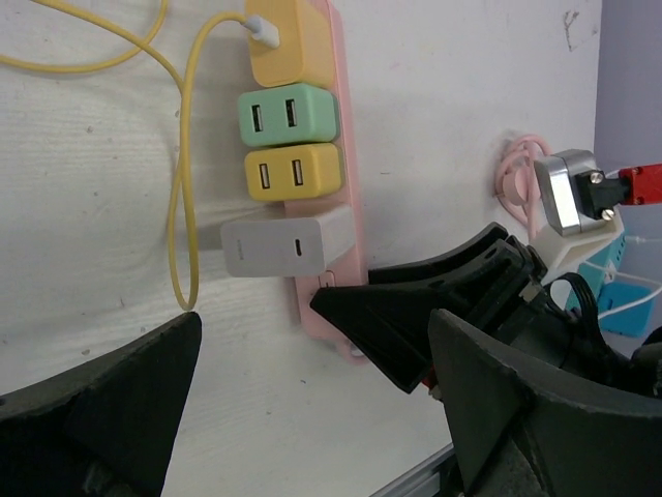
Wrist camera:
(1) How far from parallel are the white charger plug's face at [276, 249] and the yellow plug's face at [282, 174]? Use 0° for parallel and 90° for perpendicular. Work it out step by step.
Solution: Normal (right, down, forward): [-0.28, 0.20, -0.94]
Other normal: [-0.29, 0.27, -0.92]
Result: 4°
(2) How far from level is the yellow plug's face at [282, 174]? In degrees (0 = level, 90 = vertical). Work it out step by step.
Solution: Normal (right, down, forward): [-0.29, 0.27, -0.92]
Up: [0.59, 0.09, -0.80]
Result: 54°
